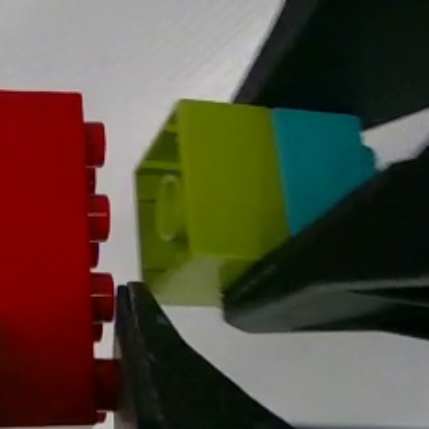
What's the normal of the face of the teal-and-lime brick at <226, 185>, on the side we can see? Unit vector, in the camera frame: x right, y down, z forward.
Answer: x=0.36, y=-0.35, z=-0.87
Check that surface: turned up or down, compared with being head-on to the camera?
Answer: Up
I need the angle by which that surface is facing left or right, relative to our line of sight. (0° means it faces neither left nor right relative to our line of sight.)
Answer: 24 deg right
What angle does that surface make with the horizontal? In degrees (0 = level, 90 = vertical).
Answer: 21 deg
